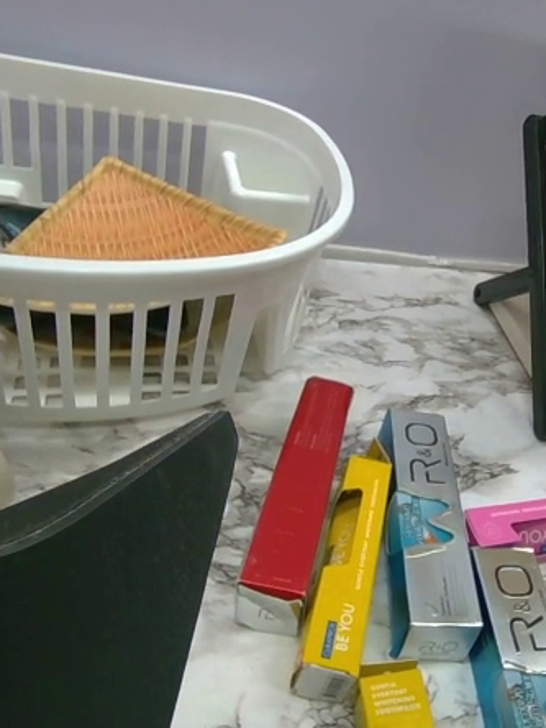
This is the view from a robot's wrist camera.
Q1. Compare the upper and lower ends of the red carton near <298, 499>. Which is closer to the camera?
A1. lower

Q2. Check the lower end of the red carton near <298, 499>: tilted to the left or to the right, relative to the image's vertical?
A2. left

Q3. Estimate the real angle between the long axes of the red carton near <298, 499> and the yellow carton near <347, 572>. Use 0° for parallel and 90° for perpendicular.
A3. 4 degrees

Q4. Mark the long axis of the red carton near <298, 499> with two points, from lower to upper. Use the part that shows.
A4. <264, 630> and <328, 380>

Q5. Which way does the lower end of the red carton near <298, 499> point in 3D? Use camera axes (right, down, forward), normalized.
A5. x=-0.23, y=0.64, z=-0.74

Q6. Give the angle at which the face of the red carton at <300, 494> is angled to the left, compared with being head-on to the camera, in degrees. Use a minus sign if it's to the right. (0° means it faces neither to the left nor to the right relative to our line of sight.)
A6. -9

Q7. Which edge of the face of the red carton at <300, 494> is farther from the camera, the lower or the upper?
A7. upper

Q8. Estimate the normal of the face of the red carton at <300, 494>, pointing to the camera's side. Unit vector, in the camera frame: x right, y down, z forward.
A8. x=0.11, y=-0.74, z=-0.66

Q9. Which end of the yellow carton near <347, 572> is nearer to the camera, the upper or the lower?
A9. lower

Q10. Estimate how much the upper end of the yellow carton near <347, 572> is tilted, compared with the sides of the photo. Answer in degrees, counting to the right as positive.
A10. 10

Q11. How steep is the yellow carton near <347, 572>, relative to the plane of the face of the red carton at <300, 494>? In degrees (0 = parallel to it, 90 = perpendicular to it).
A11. 3 degrees

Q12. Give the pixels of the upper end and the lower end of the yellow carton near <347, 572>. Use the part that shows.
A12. <366, 458> and <325, 700>

